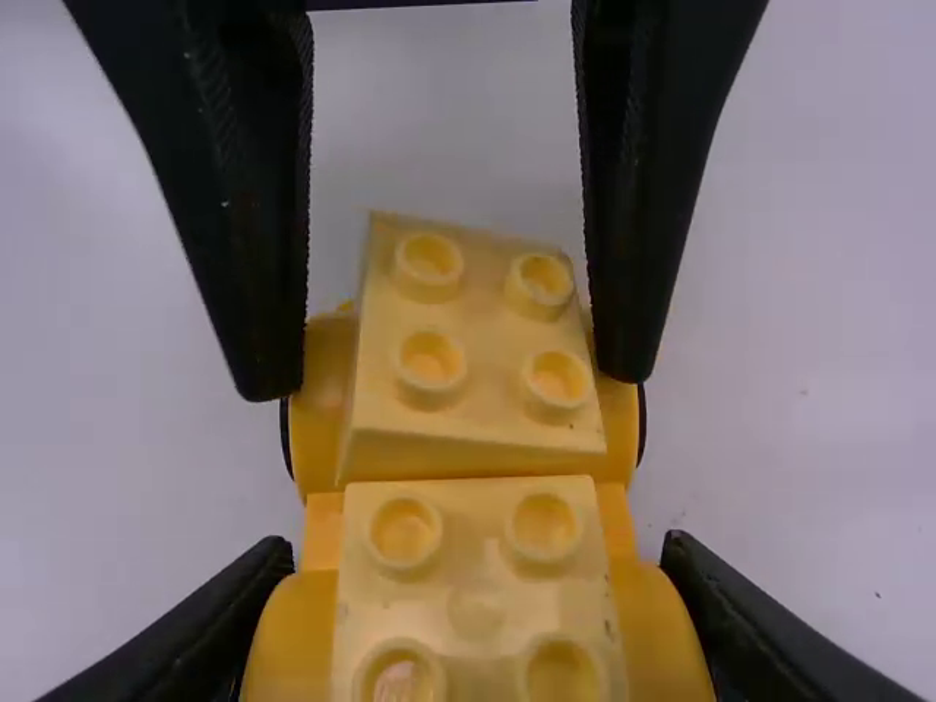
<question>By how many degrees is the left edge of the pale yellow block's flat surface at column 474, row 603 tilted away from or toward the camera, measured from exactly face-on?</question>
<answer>toward the camera by 2 deg</answer>
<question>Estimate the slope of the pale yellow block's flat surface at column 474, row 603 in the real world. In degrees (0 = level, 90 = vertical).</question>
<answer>2 deg</answer>
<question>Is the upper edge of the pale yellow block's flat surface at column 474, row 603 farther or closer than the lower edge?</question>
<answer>farther</answer>
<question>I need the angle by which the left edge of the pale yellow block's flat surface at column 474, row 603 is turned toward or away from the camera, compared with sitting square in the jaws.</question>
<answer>toward the camera by 3 deg</answer>
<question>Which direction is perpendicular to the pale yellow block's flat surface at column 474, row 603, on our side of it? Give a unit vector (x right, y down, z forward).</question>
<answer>(0.03, -0.58, -0.81)</answer>
